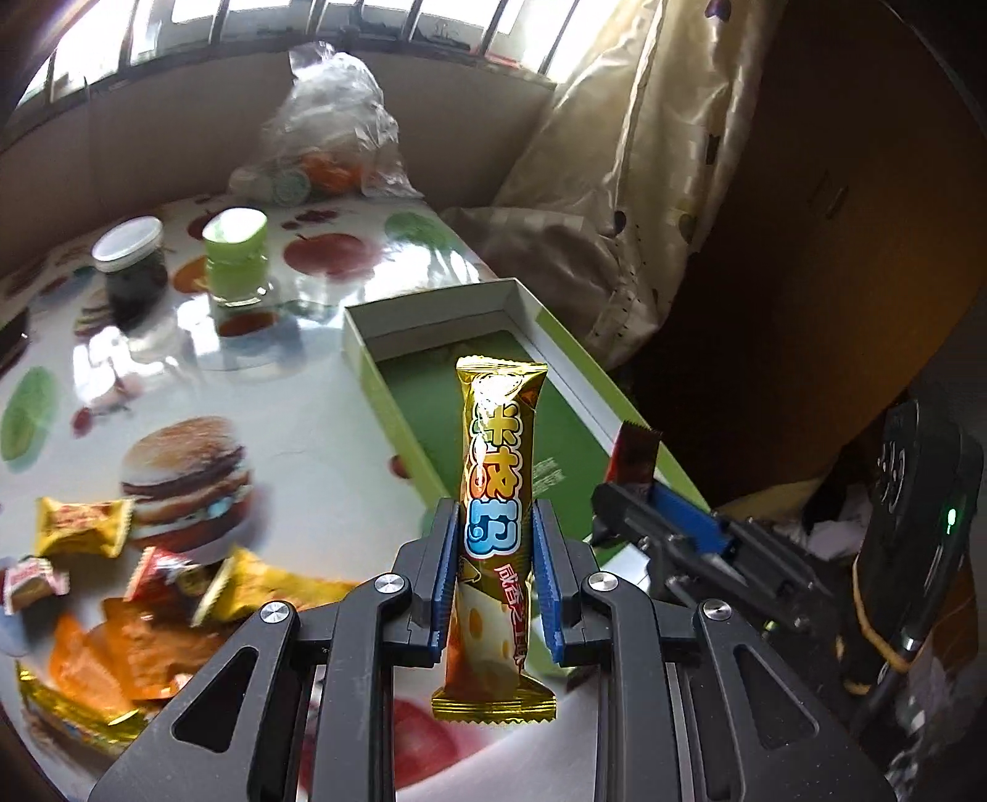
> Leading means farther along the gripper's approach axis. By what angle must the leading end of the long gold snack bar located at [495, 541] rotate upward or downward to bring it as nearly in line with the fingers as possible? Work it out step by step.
Ends: upper [506, 357]; lower [483, 722]
Axis, lower to upper (right, down, forward): [0.06, -0.87, 0.48]
Fingers: [-0.02, -0.23, 0.97]
Result: Turn it down by 48°
